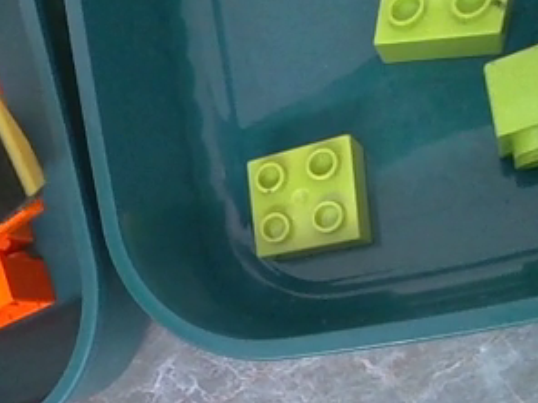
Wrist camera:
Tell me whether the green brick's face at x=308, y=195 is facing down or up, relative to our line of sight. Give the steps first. Normal (right, down, forward): (-0.28, -0.17, -0.94)
Result: Up.
